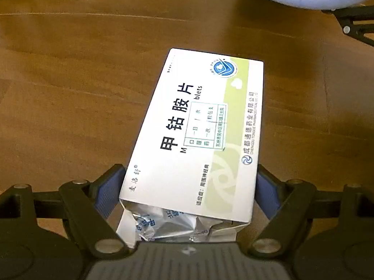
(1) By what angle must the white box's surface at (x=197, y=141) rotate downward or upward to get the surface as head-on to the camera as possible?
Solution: turn it downward by 29°
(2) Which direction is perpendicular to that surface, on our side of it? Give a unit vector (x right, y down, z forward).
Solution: (0.01, -0.50, -0.87)
